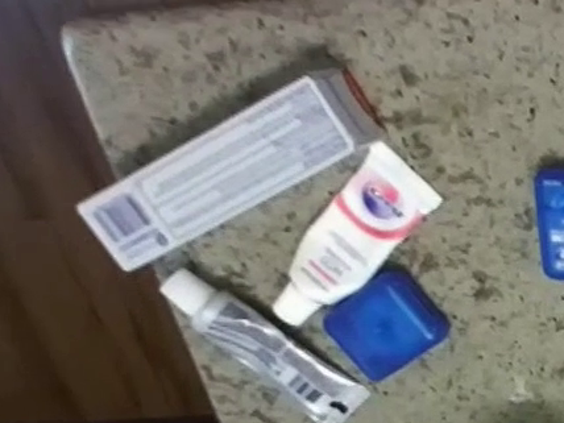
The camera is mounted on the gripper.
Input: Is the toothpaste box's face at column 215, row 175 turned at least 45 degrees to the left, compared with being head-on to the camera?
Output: No
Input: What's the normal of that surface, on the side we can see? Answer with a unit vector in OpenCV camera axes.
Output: (-0.52, 0.27, -0.81)
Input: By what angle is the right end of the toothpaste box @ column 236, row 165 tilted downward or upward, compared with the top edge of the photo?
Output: Up by 30 degrees
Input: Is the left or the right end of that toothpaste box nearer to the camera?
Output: Right
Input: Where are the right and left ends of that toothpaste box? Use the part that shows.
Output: column 363, row 92 and column 99, row 244
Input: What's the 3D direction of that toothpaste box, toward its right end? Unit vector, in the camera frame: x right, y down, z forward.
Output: (0.67, -0.45, -0.59)
